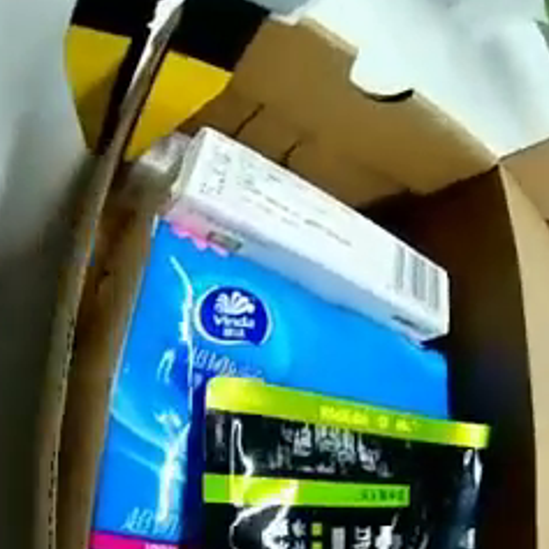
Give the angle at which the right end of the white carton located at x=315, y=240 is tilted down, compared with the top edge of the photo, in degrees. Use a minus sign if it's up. 28
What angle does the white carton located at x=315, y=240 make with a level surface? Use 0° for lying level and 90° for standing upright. 0°.
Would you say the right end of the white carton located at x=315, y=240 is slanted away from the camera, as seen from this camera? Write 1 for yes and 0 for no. 1
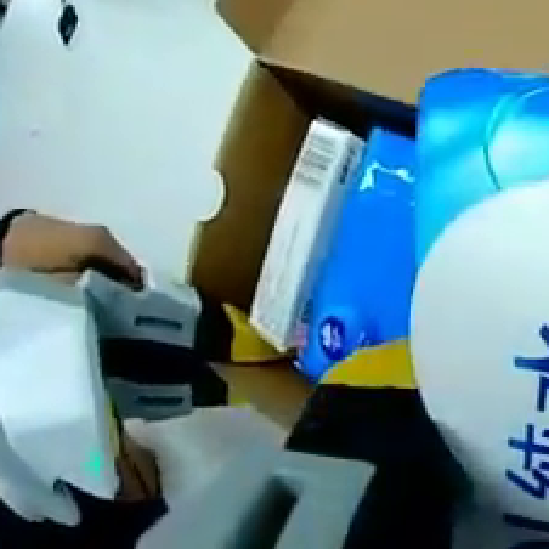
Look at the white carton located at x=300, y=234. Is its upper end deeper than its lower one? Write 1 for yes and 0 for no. 0
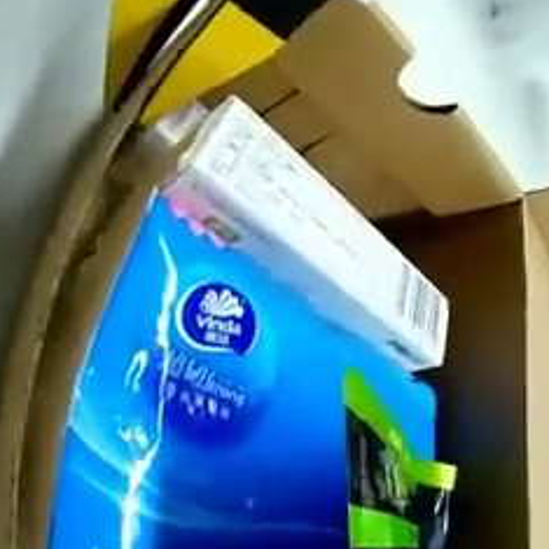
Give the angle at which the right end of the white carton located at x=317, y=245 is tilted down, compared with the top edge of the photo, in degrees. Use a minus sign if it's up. 40
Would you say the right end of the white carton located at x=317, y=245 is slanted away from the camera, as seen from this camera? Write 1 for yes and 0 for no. 1
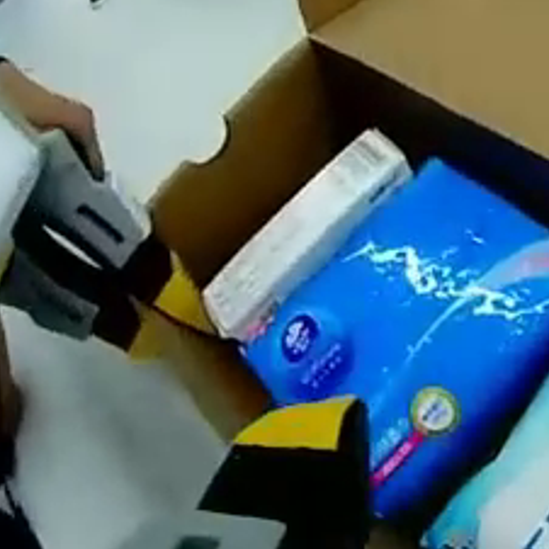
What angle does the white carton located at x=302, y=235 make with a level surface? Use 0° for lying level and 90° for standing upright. 1°.
